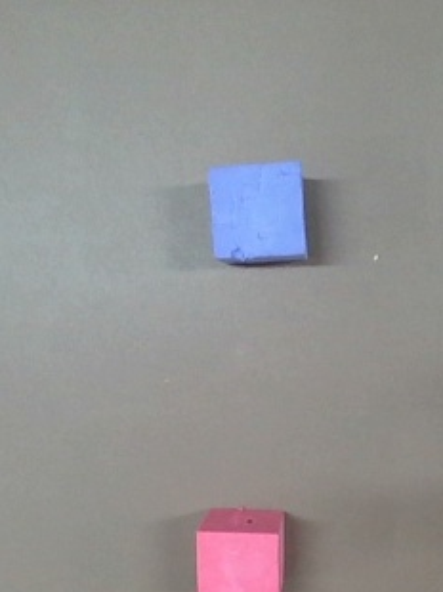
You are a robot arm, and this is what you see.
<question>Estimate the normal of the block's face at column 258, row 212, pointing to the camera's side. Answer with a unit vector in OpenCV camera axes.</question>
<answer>[-0.13, 0.00, -0.99]</answer>
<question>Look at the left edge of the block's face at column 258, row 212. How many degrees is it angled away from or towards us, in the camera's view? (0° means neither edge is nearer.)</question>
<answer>Away from us by 4°</answer>
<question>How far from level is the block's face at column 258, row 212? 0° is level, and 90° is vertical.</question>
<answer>1°</answer>
